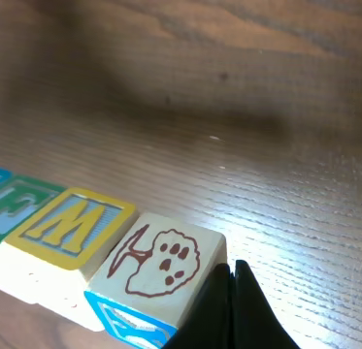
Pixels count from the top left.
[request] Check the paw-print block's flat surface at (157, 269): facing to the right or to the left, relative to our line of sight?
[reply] Left.
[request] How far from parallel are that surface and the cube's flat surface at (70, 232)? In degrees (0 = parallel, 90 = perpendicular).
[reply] 6°.
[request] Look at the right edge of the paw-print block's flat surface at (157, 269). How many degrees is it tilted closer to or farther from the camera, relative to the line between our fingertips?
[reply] 5° closer.
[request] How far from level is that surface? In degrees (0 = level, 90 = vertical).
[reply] 54°.
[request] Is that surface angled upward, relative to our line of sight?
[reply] Yes.
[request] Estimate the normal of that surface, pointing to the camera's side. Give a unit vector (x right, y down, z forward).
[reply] [-0.17, -0.75, -0.64]
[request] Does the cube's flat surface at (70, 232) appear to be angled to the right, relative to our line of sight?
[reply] No.
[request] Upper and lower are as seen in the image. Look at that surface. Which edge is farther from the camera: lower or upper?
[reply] Upper.
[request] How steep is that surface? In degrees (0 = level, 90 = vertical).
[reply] 60°.
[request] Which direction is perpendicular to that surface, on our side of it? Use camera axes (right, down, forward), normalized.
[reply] [-0.14, -0.81, -0.57]
